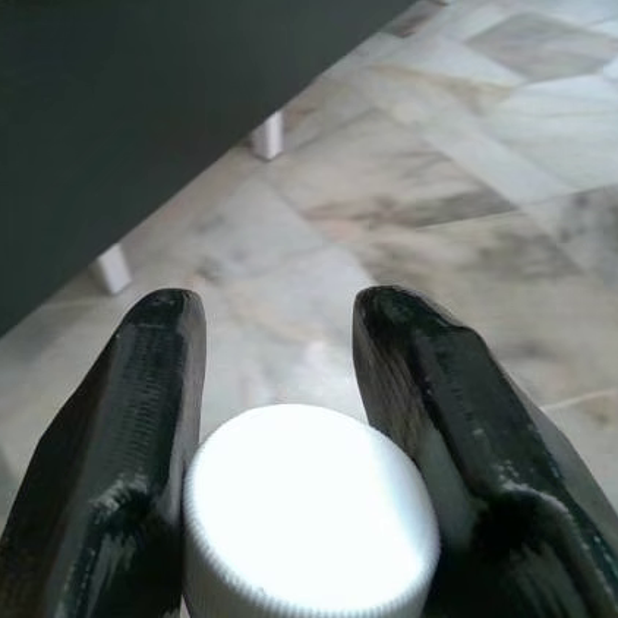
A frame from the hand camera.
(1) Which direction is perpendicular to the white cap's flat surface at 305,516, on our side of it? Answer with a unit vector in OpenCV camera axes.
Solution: x=0.14, y=-0.77, z=-0.63
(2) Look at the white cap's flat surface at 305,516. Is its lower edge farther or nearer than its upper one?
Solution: nearer
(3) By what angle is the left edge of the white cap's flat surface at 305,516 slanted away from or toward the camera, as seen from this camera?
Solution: toward the camera by 10°
